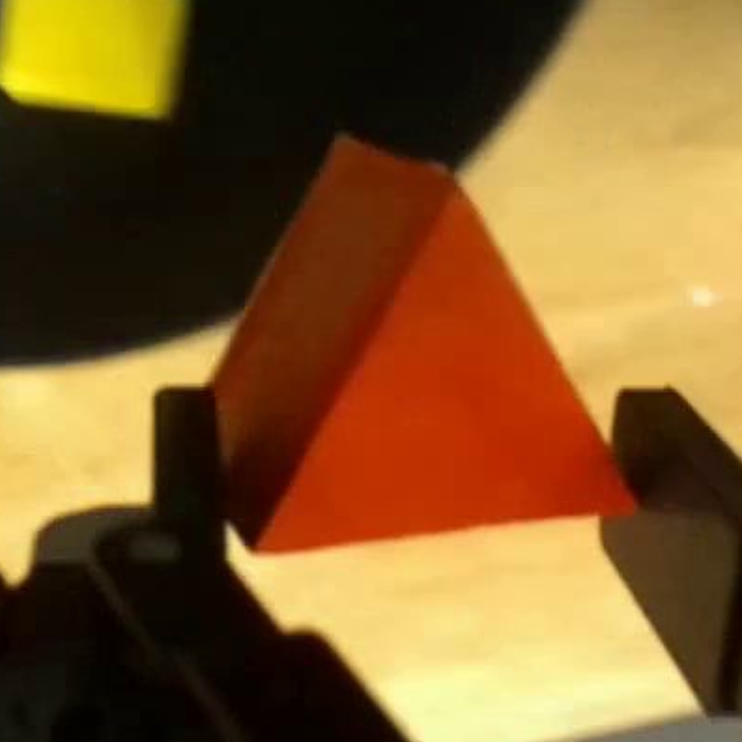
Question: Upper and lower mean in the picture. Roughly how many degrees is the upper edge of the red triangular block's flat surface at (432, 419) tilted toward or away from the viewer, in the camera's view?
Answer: toward by 2°

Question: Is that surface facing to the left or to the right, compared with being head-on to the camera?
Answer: right

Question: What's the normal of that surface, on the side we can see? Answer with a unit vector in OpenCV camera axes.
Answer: [0.37, 0.00, -0.93]

